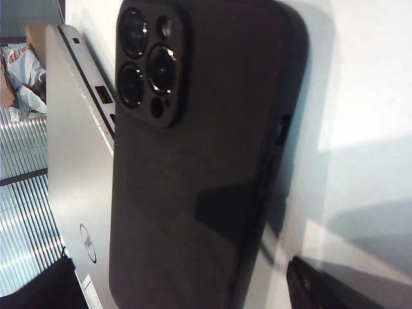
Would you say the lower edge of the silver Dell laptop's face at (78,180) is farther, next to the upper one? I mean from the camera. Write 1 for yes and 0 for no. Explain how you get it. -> Normal (right, down, forward): x=-0.77, y=0.27, z=-0.58
Result: 1
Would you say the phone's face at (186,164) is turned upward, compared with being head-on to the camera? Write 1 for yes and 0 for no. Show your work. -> Normal (right, down, forward): x=-0.67, y=0.20, z=-0.71
Result: 0
